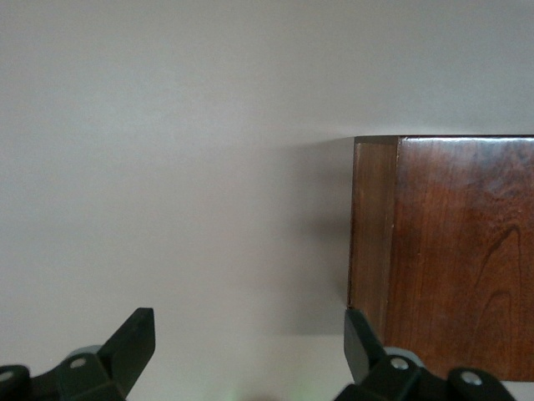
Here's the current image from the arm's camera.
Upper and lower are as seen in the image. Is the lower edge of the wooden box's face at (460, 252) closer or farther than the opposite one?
farther
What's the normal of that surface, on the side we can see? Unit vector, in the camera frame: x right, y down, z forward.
x=-0.01, y=0.18, z=-0.98
